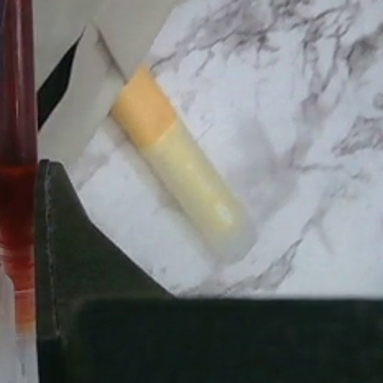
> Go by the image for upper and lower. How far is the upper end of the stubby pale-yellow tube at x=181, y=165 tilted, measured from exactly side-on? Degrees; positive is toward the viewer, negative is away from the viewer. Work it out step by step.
Ends: upper x=119, y=81; lower x=245, y=254
Axis, lower to upper (right, down, forward): (-0.50, -0.69, -0.52)
Result: 30
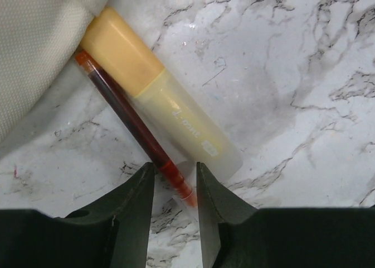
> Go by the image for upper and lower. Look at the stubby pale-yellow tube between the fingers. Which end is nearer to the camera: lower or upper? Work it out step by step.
Ends: upper x=91, y=21; lower x=232, y=174
Axis, lower to upper (right, down, forward): (-0.63, -0.67, -0.39)
Result: Upper.
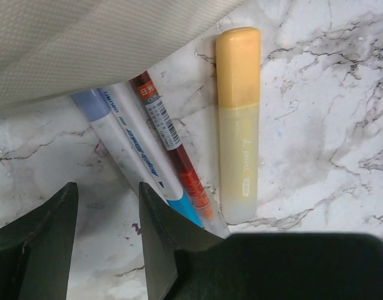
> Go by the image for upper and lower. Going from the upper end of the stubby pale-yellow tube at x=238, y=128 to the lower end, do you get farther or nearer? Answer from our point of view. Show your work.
Ends: lower x=239, y=224; upper x=237, y=28
Axis, upper to lower (right, down, forward): (0.07, 0.92, 0.38)
Result: Farther.
